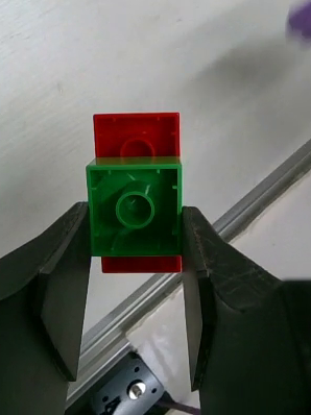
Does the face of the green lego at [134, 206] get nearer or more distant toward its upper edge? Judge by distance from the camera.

nearer

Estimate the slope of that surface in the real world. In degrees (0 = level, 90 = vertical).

26 deg

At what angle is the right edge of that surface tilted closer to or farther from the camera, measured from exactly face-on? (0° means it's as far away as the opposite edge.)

0 deg

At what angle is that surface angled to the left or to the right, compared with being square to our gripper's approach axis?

4 deg to the right

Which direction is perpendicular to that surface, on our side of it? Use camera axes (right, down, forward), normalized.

[0.05, 0.28, -0.96]

